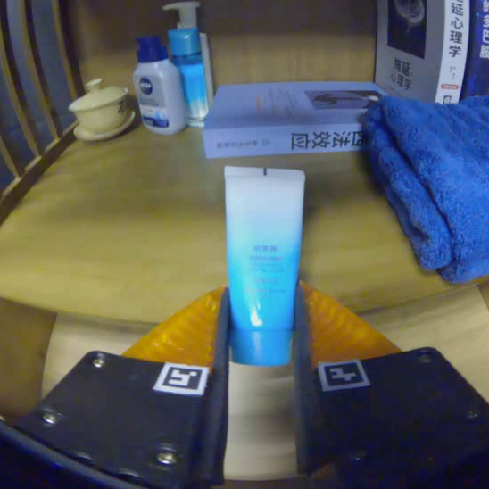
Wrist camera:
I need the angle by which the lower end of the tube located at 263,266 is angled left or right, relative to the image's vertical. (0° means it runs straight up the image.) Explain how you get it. Ends: lower 260,365; upper 265,166
Result: Left by 1°
